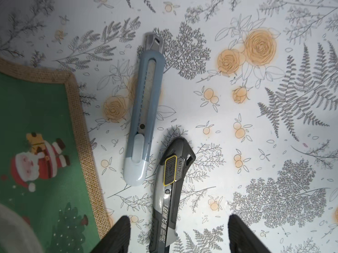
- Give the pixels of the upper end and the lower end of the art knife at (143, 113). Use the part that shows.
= (157, 35) and (131, 185)
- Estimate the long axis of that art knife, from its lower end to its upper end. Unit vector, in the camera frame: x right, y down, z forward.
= (0.19, -0.98, -0.01)
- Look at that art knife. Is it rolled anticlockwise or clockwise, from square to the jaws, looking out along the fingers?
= clockwise
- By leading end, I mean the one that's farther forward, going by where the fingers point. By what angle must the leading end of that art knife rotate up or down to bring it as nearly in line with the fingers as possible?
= turn it 66 deg down
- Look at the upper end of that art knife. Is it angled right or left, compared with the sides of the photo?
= right
